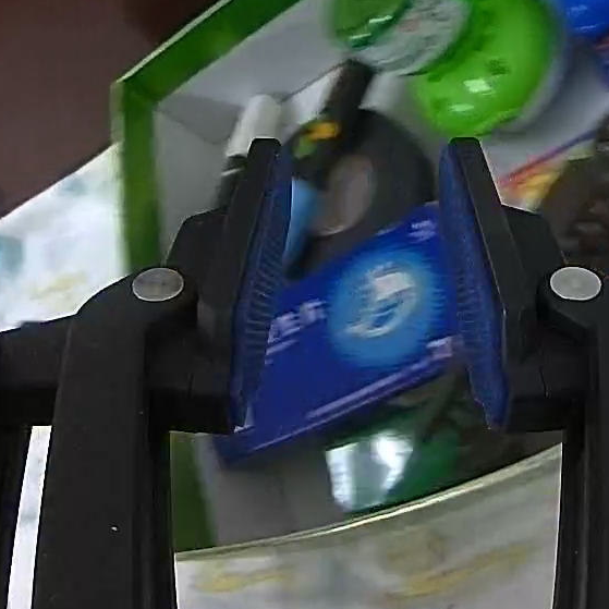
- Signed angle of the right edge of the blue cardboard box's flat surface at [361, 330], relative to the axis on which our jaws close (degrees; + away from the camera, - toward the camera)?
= -31
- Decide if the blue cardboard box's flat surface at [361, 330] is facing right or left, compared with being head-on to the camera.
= left
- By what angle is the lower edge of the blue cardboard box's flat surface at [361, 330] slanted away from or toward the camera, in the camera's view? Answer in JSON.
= {"direction": "toward", "degrees": 12}
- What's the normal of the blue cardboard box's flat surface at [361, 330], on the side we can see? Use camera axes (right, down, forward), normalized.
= [-0.58, -0.23, -0.78]
